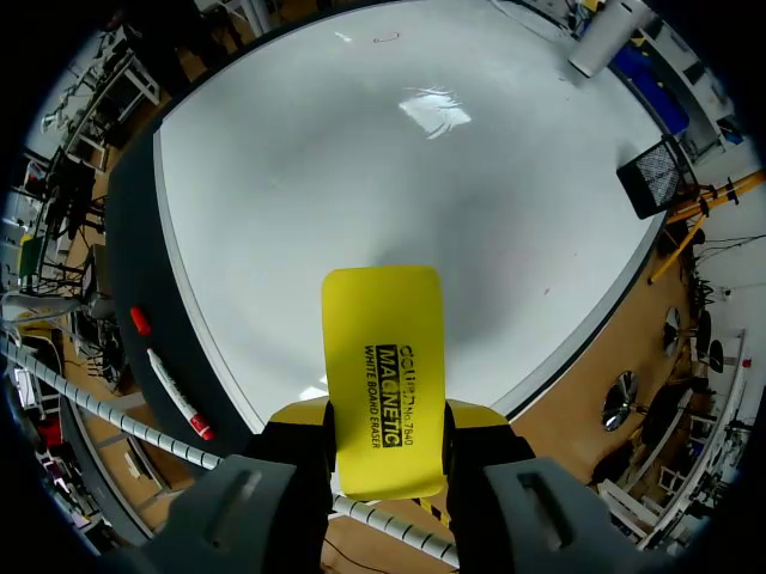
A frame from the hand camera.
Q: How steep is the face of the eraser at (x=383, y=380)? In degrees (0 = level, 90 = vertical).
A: 5°
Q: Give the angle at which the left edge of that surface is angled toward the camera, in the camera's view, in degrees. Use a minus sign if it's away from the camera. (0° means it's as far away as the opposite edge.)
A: 1
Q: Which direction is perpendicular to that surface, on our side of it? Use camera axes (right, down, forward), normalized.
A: [0.01, -0.16, -0.99]
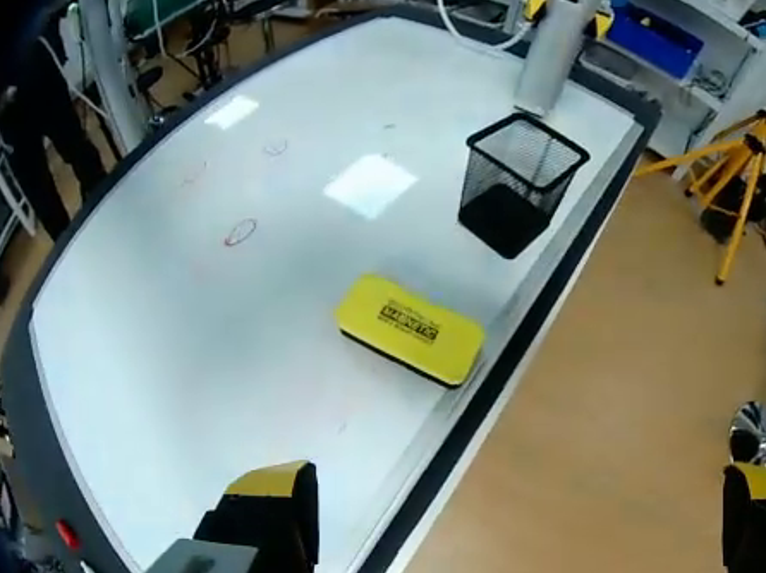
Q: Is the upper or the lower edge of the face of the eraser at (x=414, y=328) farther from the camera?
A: upper
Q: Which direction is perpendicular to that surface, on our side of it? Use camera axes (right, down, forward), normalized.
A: [-0.12, -0.47, -0.87]
